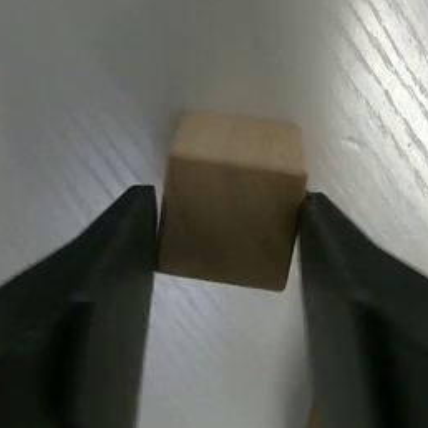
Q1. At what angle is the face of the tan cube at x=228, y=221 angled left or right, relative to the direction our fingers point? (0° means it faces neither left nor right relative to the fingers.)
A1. Left by 4°

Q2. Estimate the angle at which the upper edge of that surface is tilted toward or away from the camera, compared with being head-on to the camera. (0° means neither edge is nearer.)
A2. Toward by 27°

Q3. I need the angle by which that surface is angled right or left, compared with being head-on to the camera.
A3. Left by 3°

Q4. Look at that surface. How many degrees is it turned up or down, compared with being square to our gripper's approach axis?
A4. Up by 32°

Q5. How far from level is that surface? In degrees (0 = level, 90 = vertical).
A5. 1°

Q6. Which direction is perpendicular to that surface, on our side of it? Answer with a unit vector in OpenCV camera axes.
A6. (-0.07, 0.44, -0.89)

